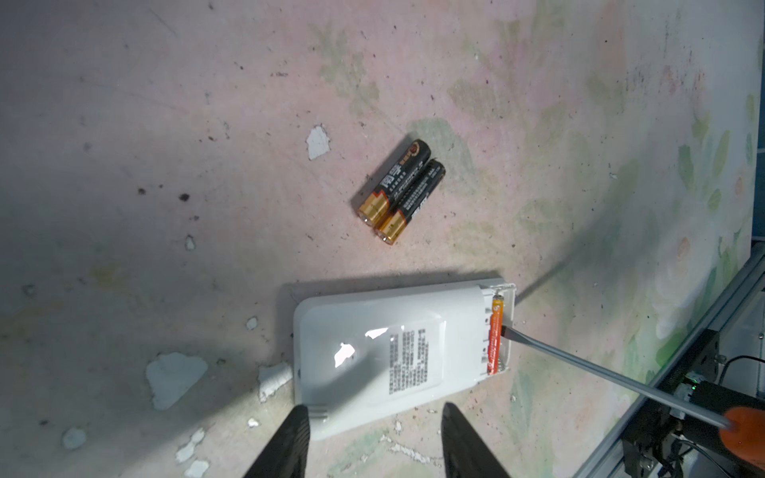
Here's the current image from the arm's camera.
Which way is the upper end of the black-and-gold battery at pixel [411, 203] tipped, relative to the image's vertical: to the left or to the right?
Right
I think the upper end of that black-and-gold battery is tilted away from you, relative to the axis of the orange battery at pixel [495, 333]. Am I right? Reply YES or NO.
YES
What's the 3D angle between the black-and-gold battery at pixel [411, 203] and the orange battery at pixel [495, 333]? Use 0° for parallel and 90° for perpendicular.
37 degrees
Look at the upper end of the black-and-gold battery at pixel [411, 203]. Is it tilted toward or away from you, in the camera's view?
Away
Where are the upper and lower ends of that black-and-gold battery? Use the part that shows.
[440, 163] and [383, 240]
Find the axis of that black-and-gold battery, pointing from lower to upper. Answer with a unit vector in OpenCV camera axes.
x=0.61, y=-0.76, z=0.23
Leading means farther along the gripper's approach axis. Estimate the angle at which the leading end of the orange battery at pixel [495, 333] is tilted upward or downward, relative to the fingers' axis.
Up by 68 degrees
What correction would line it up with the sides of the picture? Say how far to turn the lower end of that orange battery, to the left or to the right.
Turn it right by 5 degrees
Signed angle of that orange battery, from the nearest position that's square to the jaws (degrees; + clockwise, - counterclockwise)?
4
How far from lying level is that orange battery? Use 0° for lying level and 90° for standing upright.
2 degrees
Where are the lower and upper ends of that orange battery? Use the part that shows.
[491, 375] and [498, 293]
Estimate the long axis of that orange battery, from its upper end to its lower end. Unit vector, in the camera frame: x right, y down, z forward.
x=-0.06, y=1.00, z=0.00
